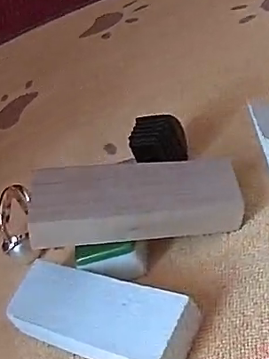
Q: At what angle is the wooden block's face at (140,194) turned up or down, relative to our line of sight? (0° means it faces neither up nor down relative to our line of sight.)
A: up by 46°
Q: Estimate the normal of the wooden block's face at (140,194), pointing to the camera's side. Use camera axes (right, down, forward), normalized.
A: [0.03, -0.73, -0.68]
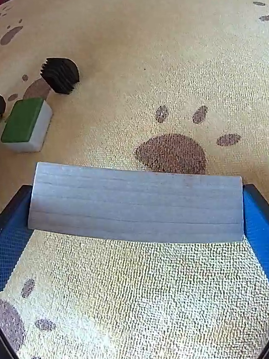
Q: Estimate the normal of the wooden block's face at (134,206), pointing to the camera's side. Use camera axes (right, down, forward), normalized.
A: [0.01, -0.21, -0.98]
